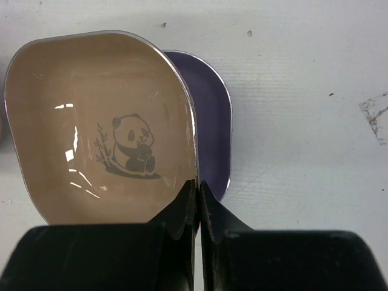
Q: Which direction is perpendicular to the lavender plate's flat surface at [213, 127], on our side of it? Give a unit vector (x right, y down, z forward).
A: [-0.04, 0.33, -0.94]
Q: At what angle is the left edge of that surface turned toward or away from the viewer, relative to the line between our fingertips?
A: 1° away from the viewer
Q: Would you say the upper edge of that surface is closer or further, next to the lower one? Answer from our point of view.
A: Closer
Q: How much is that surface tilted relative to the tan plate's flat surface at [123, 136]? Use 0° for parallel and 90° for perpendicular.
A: 11°
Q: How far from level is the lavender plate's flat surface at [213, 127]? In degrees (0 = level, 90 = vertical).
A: 10°
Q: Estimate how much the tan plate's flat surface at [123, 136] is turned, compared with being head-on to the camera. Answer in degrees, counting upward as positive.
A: -12
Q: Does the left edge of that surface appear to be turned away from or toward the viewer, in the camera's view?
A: Away from the viewer
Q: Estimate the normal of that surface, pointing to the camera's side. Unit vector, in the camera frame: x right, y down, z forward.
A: [-0.20, 0.22, -0.95]
